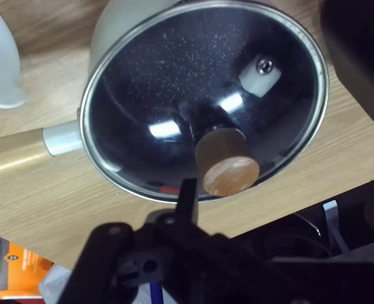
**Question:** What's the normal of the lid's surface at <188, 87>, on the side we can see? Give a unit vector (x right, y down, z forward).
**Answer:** x=0.14, y=0.67, z=-0.73

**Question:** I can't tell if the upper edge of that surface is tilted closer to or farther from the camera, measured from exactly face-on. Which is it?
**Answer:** Closer.

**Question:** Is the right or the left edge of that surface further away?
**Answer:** Right.

